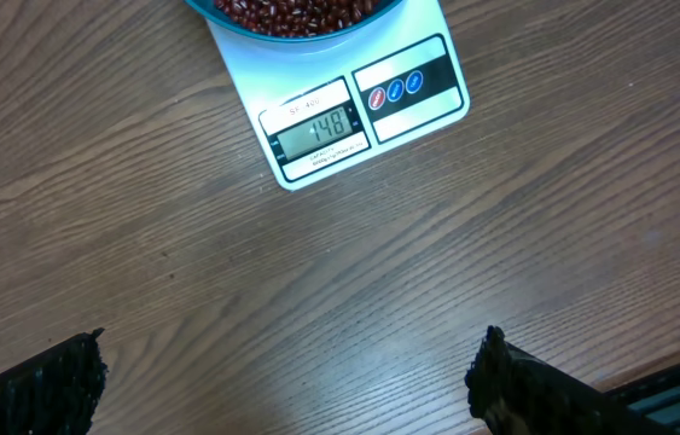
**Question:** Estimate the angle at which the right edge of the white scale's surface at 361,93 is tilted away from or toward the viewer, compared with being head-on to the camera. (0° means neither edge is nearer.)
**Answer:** 9° away from the viewer

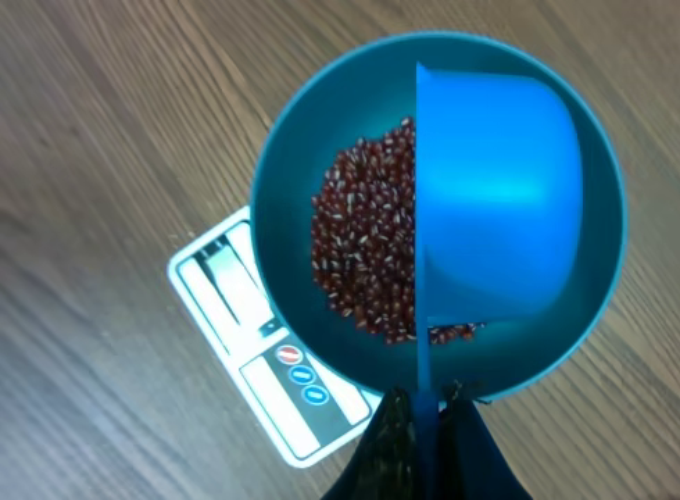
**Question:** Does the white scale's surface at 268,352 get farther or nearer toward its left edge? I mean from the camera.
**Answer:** farther

